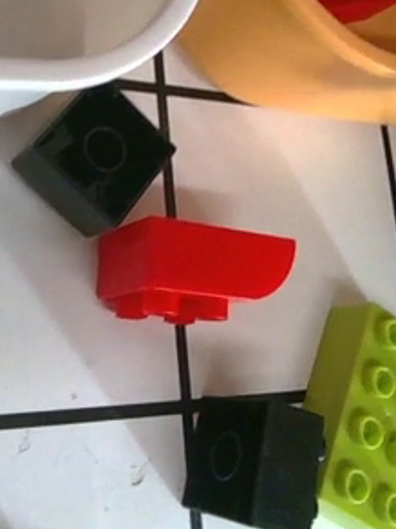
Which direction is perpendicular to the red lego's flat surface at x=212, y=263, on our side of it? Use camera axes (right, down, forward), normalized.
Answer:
(0.53, -0.15, -0.83)
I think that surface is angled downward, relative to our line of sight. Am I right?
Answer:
No.
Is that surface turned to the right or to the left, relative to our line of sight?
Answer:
Right.
